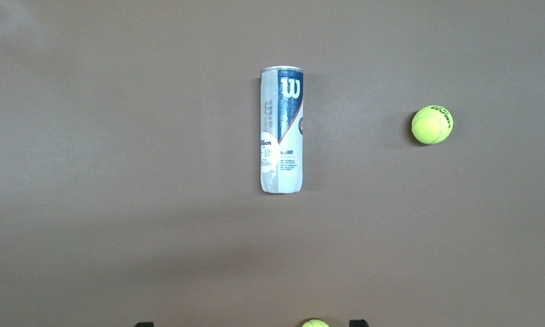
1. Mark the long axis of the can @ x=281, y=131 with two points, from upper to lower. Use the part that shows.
x=283, y=65 and x=280, y=193
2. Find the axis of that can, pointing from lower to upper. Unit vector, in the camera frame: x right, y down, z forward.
[0.02, -1.00, -0.08]
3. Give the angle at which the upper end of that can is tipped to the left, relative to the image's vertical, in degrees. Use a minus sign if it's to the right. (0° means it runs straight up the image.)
-1
